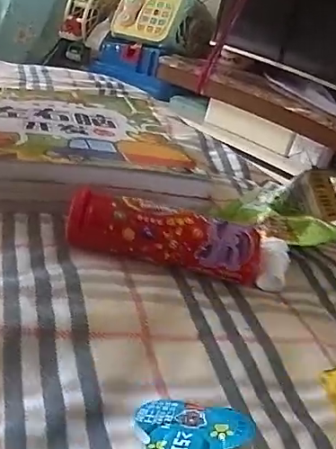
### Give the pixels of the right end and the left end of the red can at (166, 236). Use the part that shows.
(262, 263) and (68, 215)

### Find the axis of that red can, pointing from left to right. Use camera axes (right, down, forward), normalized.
(0.97, 0.24, 0.00)

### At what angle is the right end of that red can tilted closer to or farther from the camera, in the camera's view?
0 degrees

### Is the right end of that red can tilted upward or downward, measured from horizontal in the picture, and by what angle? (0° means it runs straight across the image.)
14 degrees down

